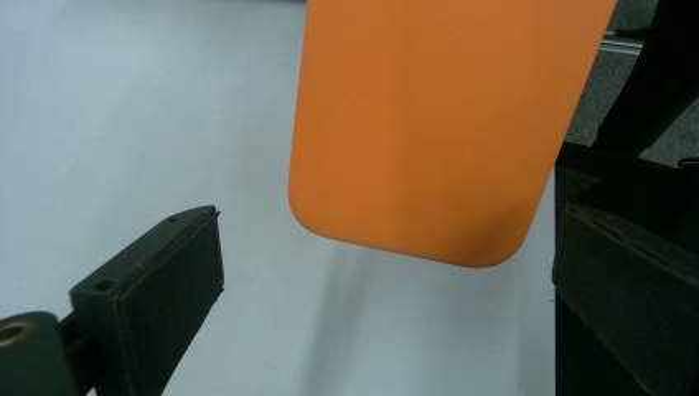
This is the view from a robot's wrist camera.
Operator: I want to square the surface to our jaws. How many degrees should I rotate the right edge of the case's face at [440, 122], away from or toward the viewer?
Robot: turn it 7° away from the viewer
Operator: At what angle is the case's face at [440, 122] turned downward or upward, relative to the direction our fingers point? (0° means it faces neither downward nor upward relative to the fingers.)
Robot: 2° down
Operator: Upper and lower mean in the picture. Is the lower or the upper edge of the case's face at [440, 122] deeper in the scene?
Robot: lower
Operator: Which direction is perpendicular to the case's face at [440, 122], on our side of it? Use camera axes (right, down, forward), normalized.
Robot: (-0.13, 0.34, -0.93)
